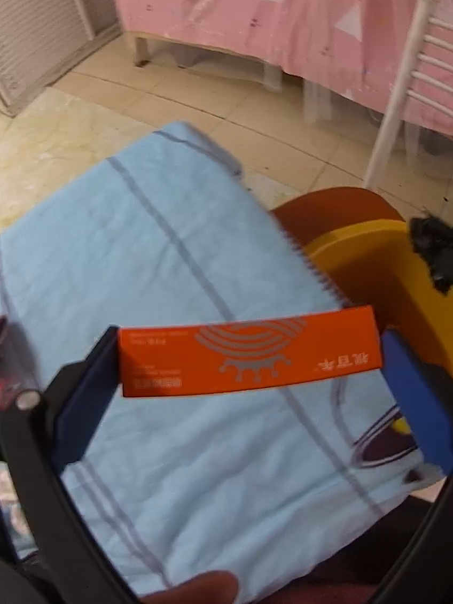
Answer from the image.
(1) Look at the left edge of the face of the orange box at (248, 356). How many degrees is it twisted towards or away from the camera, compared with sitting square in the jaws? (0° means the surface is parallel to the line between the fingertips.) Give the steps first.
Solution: Normal (right, down, forward): [0.00, -0.26, -0.96]
Line between the fingertips: [1.00, 0.01, -0.07]
Result: 4° towards
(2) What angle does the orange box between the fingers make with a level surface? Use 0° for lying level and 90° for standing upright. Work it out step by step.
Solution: Ends: right (378, 335); left (119, 365)
Axis, left to right (right, down, forward): [0.99, -0.10, 0.03]
Up: [-0.10, -0.31, -0.95]
Result: 6°
